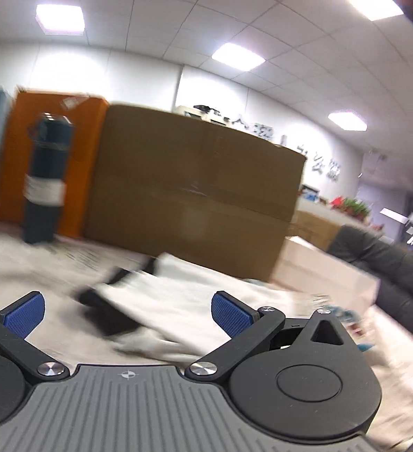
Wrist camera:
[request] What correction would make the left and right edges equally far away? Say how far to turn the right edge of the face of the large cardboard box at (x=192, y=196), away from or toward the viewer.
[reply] turn it 4° toward the viewer
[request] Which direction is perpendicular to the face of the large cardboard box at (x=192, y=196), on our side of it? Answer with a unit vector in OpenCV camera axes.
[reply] (0.11, 0.21, -0.97)
